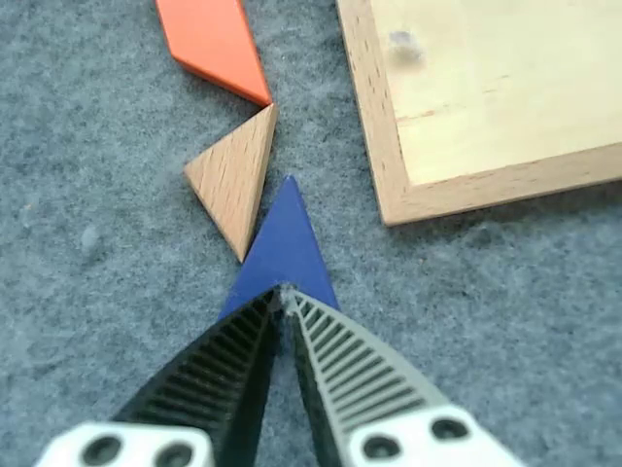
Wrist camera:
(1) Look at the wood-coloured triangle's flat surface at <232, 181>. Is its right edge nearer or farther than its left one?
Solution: Nearer
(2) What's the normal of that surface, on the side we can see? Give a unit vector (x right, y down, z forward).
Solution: x=-0.11, y=-0.05, z=-0.99
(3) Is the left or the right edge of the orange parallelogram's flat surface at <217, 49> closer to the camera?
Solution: Right
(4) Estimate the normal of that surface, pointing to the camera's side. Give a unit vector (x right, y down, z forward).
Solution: x=-0.13, y=-0.03, z=-0.99
